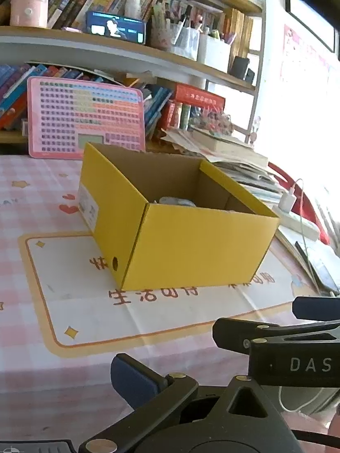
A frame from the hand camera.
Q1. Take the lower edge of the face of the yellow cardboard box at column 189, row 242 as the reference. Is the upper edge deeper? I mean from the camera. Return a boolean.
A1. false

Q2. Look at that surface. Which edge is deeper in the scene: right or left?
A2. right

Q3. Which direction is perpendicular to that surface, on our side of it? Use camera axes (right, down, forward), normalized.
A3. (0.46, 0.54, -0.71)

